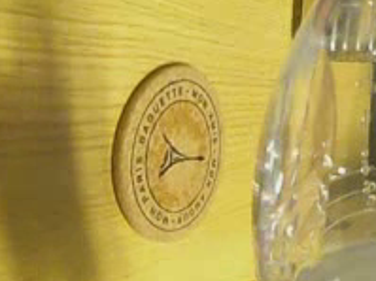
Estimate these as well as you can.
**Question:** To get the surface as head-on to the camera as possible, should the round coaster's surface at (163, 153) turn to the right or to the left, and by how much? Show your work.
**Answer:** Normal (right, down, forward): (0.85, 0.06, -0.52)
Result: Turn it 56° to the left.

